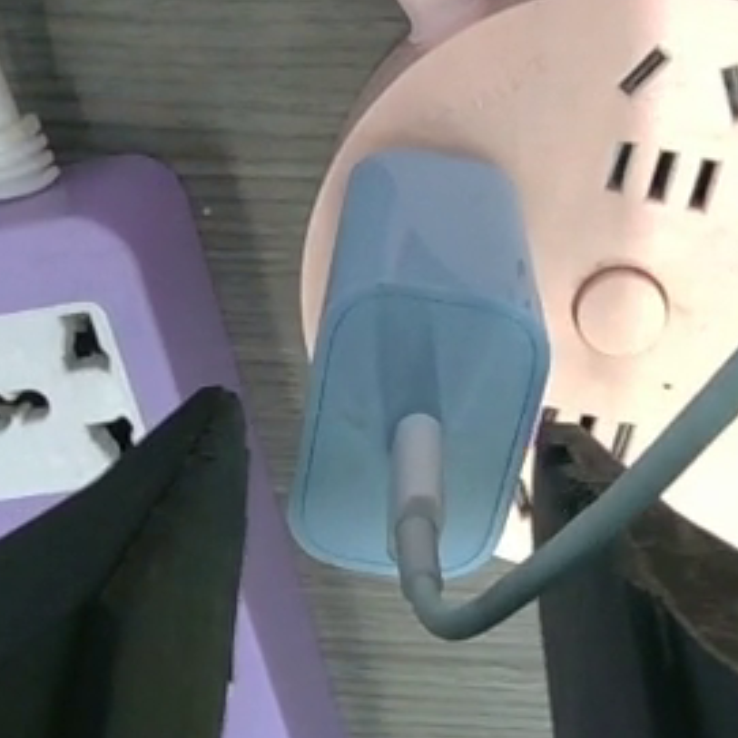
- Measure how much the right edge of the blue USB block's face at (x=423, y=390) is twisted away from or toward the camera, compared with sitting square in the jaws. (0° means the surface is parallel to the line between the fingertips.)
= 2° toward the camera
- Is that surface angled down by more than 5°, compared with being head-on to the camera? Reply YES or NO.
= YES
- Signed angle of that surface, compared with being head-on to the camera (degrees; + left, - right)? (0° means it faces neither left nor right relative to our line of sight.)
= 1
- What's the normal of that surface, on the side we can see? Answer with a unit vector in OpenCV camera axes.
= x=-0.06, y=0.36, z=-0.93
